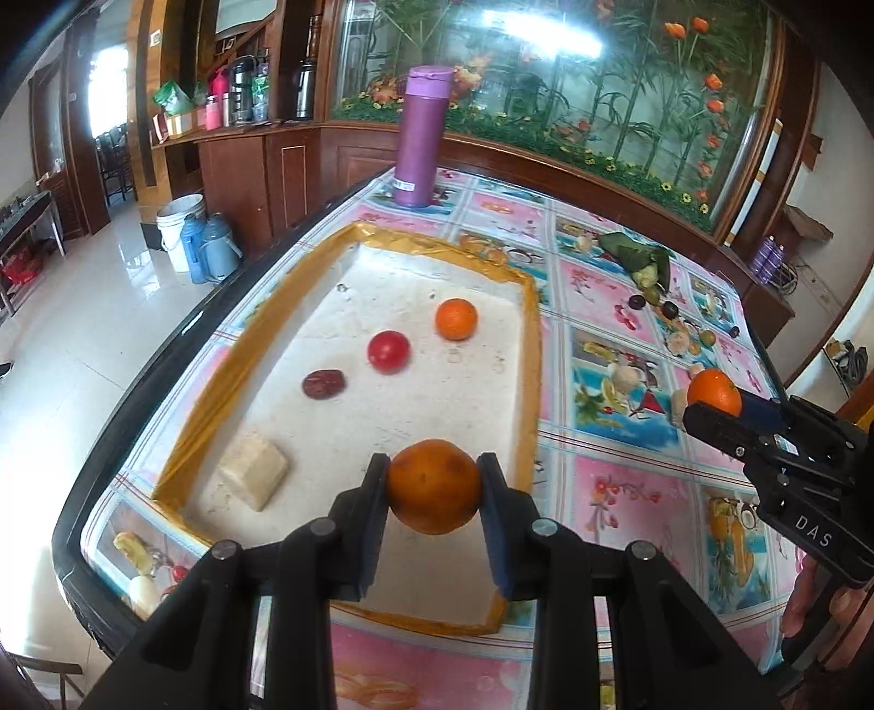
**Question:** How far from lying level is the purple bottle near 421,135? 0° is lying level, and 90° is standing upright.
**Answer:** 89°

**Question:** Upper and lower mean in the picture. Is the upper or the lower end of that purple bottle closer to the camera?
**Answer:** The upper end

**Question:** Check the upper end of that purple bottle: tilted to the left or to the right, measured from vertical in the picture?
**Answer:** To the right

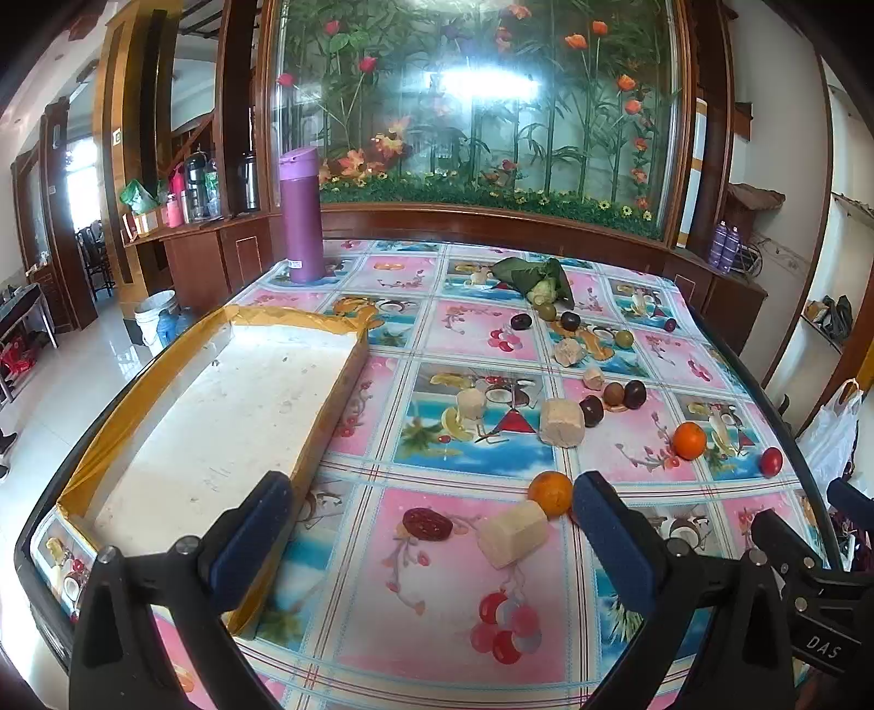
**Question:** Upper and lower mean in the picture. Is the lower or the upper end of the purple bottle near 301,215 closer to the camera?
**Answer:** The upper end

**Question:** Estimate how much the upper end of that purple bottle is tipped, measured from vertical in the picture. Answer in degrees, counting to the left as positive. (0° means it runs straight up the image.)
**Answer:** 6

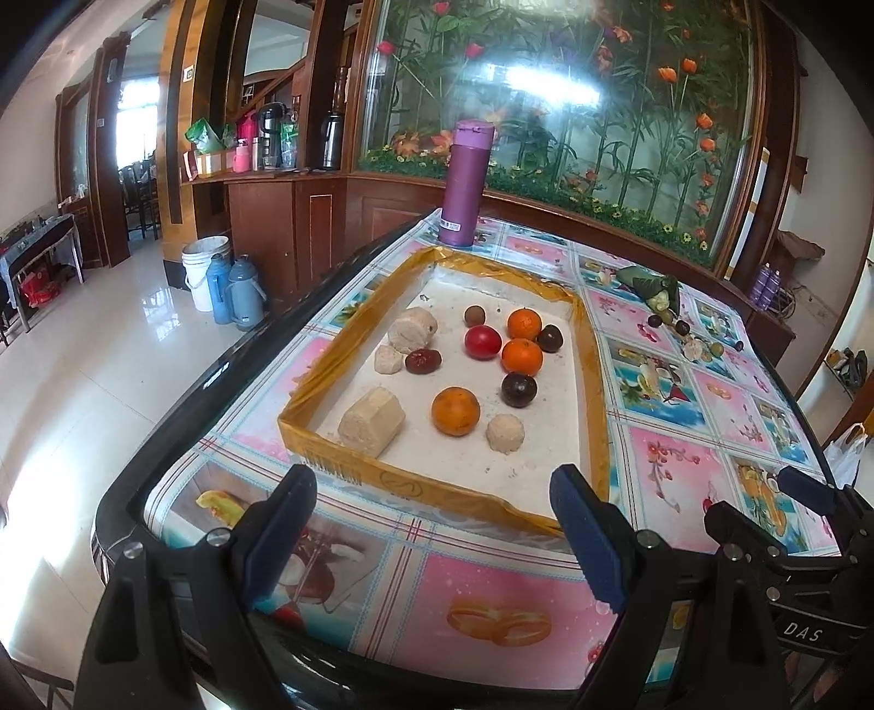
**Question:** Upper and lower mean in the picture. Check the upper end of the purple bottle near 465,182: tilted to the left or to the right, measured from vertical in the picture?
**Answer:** To the right

